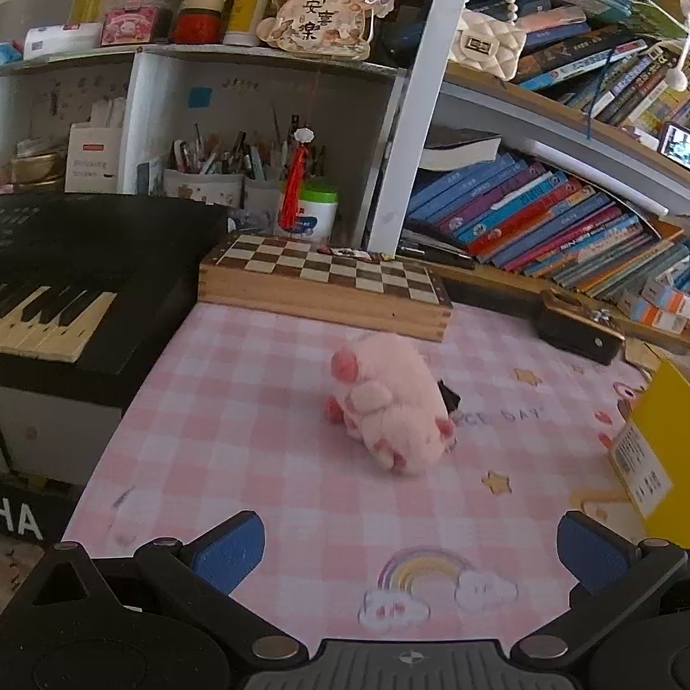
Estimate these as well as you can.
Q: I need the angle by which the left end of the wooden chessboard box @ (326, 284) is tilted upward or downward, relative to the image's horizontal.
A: Up by 11°.
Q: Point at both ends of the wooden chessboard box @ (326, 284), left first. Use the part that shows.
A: (200, 263) and (451, 311)
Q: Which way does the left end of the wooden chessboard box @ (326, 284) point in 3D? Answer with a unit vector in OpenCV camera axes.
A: [-0.98, -0.19, -0.05]
